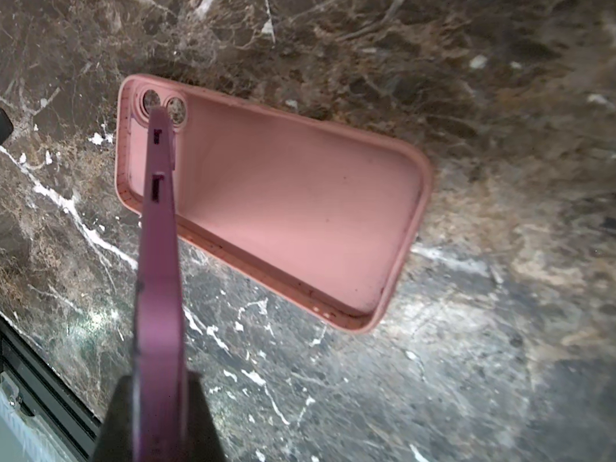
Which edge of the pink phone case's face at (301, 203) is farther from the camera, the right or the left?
The left edge

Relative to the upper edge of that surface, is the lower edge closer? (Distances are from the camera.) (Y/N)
N

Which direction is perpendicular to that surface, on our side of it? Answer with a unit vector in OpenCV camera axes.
x=-0.36, y=0.28, z=-0.89

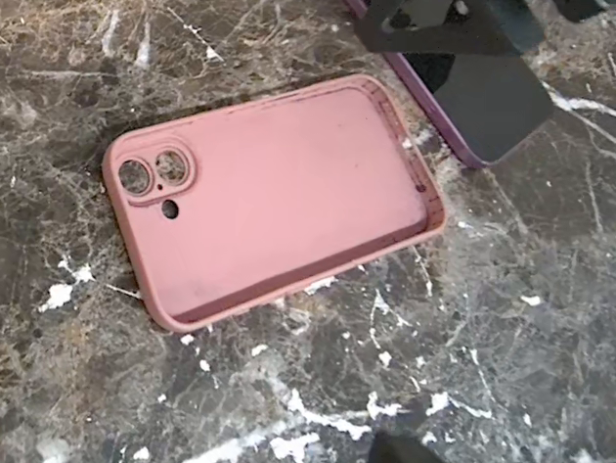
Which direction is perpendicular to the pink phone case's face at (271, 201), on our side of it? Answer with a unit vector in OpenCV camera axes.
x=0.56, y=-0.27, z=-0.78

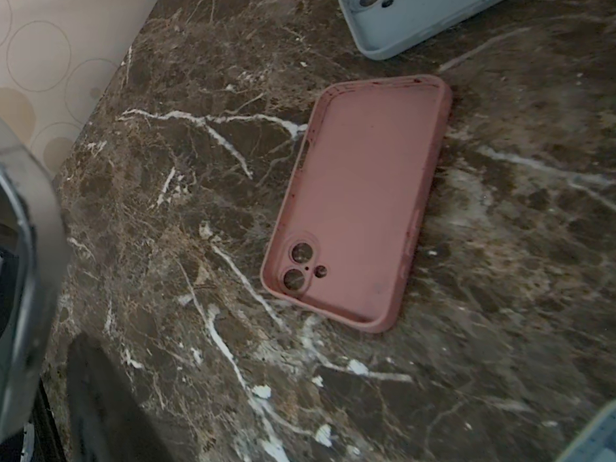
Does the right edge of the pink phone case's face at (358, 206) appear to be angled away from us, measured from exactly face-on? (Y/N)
N

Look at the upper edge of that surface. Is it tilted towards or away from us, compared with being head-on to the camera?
Away from us

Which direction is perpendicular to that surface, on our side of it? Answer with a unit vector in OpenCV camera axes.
x=-0.53, y=-0.35, z=-0.77

